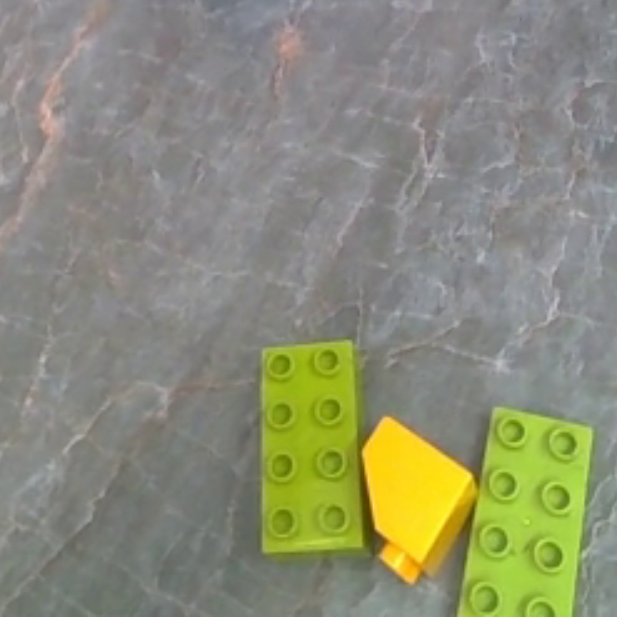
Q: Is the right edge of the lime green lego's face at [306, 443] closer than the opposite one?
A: yep
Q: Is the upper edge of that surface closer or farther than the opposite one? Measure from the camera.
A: farther
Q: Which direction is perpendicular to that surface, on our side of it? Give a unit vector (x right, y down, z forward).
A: [-0.22, -0.33, -0.92]
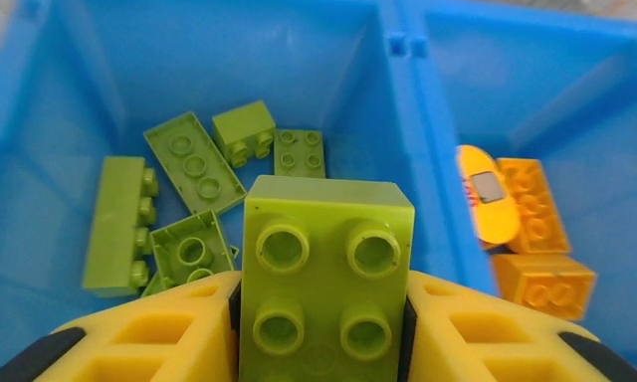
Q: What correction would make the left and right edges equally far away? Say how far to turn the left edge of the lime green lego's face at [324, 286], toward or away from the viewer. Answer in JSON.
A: {"turn": "away", "degrees": 2}
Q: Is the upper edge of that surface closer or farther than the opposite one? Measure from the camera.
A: closer
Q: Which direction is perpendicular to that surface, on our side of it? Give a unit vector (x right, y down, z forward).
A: [0.02, 0.26, -0.97]
